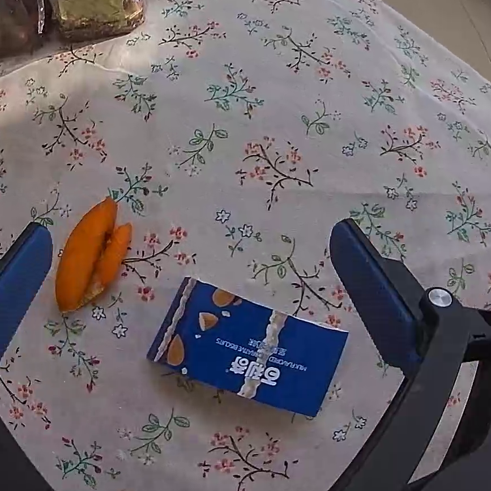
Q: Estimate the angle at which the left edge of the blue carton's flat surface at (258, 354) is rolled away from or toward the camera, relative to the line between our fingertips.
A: 5 deg away
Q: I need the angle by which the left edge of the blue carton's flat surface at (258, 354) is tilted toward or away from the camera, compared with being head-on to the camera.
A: 6 deg toward
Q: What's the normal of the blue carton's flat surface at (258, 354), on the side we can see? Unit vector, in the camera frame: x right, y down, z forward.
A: [0.07, -0.26, -0.96]
